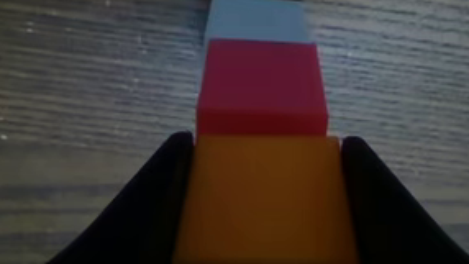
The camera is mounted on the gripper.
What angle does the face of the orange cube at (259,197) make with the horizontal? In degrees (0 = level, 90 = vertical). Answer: 80 deg.
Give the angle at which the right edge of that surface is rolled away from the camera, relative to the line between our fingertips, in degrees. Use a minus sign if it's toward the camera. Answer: 1
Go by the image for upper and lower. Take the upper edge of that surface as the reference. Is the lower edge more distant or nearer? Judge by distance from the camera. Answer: Nearer.
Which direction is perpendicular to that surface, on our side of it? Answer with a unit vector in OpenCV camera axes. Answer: x=-0.03, y=-0.66, z=-0.75
